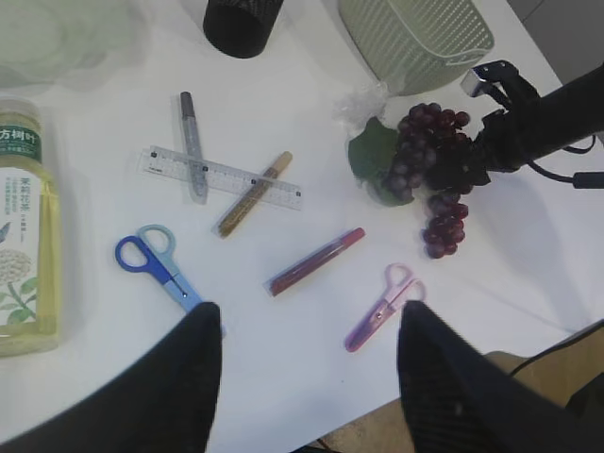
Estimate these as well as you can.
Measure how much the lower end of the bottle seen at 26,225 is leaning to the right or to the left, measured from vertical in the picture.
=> 4° to the right.
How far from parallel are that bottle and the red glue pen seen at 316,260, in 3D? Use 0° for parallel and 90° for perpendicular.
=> 69°.
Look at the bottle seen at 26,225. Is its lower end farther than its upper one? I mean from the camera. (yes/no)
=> No.
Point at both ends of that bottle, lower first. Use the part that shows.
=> 35,352 and 18,98
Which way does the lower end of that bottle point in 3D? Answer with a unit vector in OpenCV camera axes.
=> (0.29, 0.88, -0.37)
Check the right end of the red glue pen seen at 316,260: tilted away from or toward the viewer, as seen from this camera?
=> Away from the viewer.
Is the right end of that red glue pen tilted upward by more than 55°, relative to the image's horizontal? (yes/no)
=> No.
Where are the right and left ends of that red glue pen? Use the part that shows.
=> 363,230 and 269,290
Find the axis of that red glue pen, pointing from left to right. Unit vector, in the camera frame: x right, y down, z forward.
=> (0.74, -0.42, 0.52)
